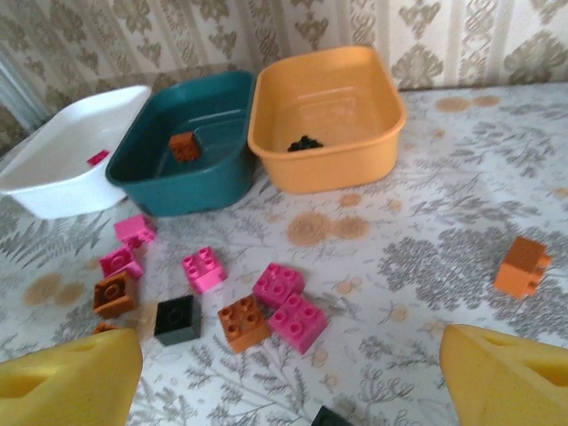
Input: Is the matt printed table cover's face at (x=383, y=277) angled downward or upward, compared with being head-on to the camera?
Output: up
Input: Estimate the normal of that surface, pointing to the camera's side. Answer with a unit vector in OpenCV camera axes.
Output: [-0.21, -0.70, -0.68]
